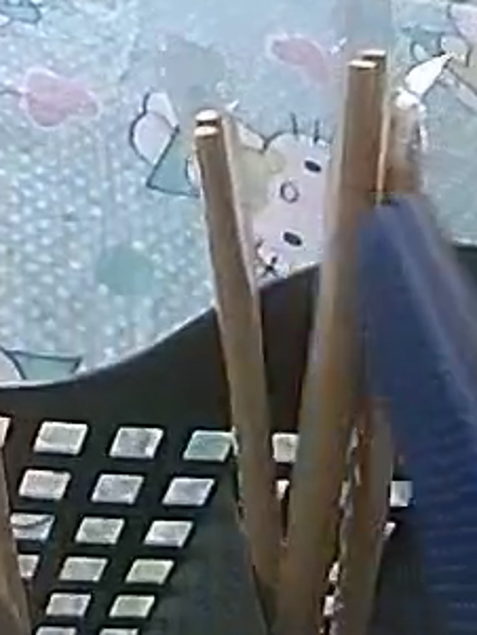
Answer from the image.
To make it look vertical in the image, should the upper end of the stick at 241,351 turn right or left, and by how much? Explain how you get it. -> Ends: upper 210,110; lower 268,591
Result: Turn it 7° right
